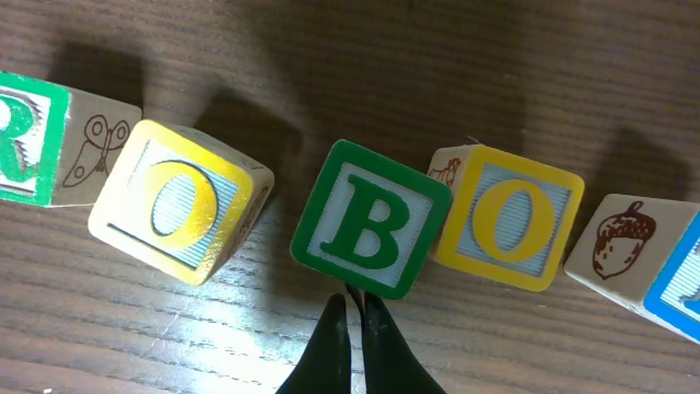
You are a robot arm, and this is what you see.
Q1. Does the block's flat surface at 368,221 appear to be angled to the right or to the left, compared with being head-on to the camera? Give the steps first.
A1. Normal (right, down, forward): [0.11, 0.10, -0.99]
Result: To the right.

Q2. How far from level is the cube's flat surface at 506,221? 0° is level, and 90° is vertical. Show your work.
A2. Normal (right, down, forward): [0.06, 0.05, -1.00]
Up: [0.05, 0.09, -0.99]
Result: 2°.

